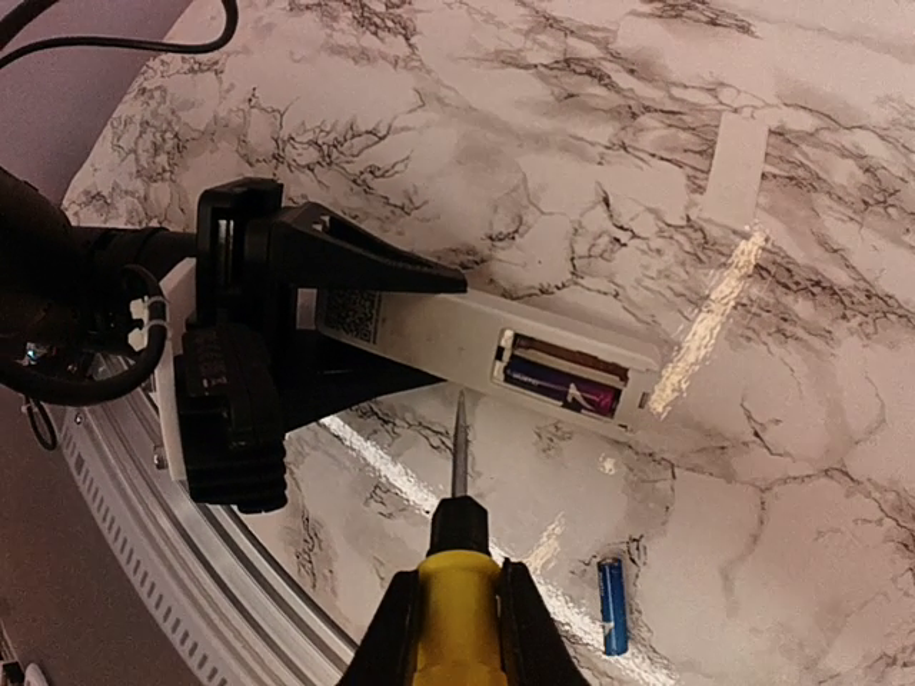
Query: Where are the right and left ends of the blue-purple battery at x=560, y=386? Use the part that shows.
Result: x=616, y=406 and x=505, y=366
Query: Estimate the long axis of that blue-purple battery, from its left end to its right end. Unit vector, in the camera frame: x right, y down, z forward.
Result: [0.89, 0.32, -0.32]
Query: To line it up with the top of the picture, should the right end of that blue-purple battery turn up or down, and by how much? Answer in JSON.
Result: {"turn": "up", "degrees": 20}
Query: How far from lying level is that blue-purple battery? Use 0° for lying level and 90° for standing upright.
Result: 3°
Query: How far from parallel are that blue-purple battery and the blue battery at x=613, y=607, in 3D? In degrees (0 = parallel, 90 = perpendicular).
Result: 61°
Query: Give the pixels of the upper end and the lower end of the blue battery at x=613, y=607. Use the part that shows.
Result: x=609, y=559 and x=616, y=655
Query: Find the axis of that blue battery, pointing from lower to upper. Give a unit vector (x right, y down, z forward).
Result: [-0.10, -0.96, 0.27]
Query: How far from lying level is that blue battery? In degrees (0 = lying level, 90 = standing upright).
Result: 3°
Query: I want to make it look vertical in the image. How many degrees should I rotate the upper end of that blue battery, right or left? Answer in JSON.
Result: {"turn": "right", "degrees": 4}
